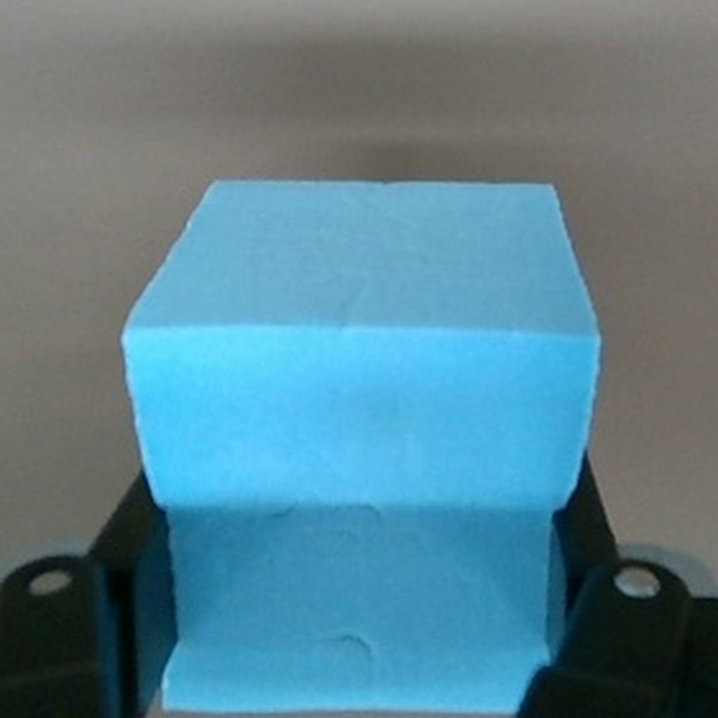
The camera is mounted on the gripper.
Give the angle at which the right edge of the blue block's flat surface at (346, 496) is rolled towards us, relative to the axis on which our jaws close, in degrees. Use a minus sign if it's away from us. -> -1
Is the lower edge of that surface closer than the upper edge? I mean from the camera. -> no
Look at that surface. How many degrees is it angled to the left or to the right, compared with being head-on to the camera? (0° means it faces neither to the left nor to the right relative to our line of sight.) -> 3° left
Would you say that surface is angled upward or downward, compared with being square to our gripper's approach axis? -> down
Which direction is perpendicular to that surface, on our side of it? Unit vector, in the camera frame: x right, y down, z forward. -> [-0.04, 0.48, -0.88]
